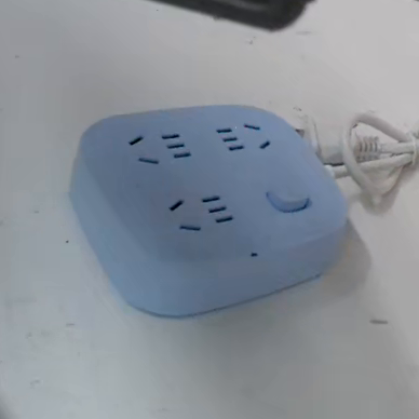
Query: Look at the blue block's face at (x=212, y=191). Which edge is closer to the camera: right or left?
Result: the left edge
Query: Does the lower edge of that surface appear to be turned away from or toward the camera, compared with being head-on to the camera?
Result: toward the camera
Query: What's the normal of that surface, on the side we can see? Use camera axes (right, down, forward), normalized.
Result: [0.18, -0.72, -0.67]
